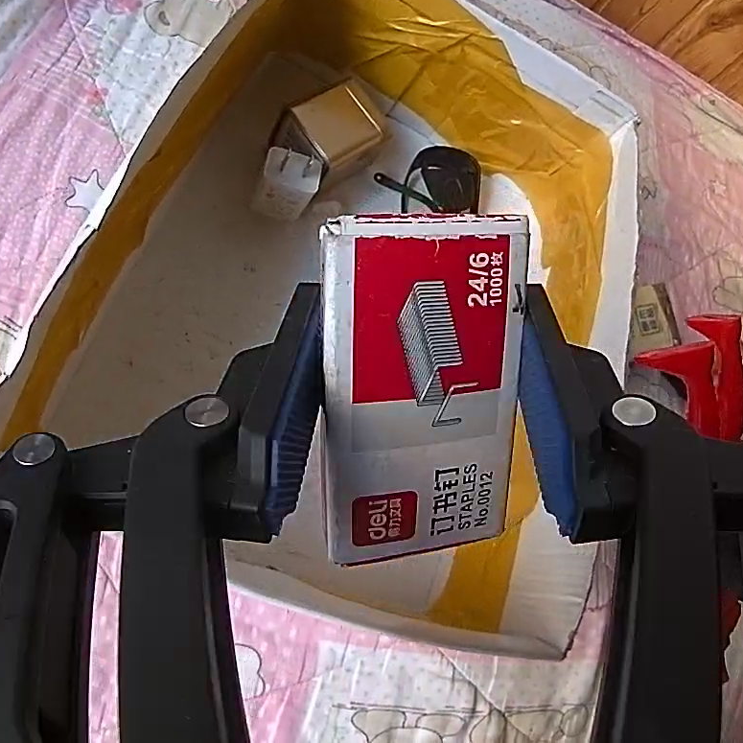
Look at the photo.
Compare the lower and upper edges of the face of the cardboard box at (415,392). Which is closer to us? Upper
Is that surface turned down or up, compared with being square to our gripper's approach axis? Up
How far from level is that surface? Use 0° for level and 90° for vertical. 31°
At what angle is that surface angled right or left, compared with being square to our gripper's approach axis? Right by 18°
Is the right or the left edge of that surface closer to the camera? Left
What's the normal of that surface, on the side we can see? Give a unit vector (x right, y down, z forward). (0.23, 0.33, -0.91)
